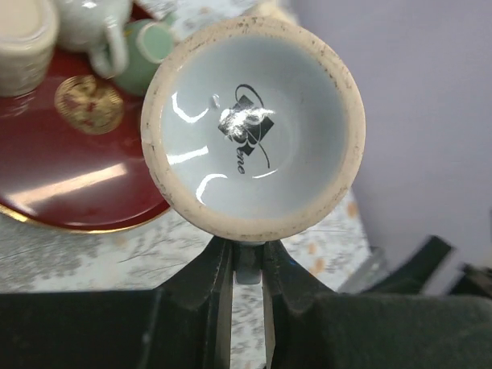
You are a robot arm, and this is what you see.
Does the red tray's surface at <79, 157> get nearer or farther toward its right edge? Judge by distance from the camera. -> Farther
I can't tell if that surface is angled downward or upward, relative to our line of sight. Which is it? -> Up
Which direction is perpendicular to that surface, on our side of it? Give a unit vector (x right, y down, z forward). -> [0.64, -0.18, -0.74]
